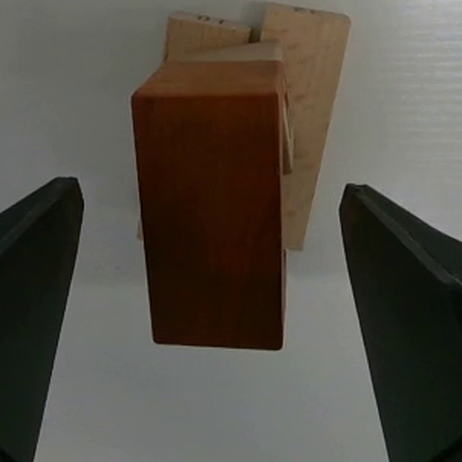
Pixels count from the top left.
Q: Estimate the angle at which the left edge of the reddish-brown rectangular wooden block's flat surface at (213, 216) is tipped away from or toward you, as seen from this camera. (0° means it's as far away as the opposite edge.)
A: 7 degrees away from me
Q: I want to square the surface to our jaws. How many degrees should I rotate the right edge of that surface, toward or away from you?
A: turn it 7 degrees away from me
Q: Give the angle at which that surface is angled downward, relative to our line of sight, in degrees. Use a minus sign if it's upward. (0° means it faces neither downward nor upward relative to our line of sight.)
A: 25
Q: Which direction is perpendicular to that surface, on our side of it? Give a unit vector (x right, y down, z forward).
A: (-0.09, 0.44, -0.89)
